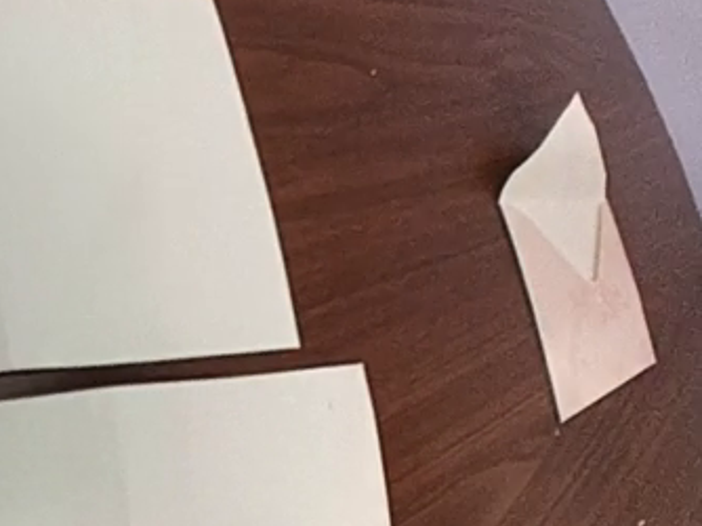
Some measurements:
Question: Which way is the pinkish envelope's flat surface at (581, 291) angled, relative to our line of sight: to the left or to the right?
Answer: Right.

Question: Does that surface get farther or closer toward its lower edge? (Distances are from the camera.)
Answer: Closer.

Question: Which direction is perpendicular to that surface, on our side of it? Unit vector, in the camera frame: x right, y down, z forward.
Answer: x=0.70, y=-0.30, z=-0.65

